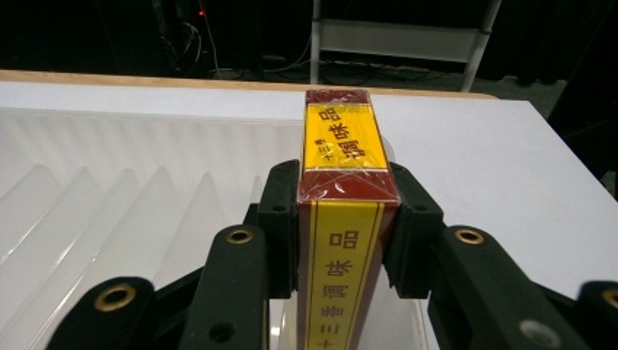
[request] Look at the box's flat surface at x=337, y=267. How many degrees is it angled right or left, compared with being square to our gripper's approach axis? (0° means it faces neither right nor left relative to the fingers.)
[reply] 1 deg right
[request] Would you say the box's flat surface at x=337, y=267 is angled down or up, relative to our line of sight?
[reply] Down
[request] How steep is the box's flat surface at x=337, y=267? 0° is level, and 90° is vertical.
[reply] 81 deg
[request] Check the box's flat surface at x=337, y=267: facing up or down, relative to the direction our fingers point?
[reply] Down
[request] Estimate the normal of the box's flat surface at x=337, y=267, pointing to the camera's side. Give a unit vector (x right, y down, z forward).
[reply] x=0.02, y=0.55, z=-0.83
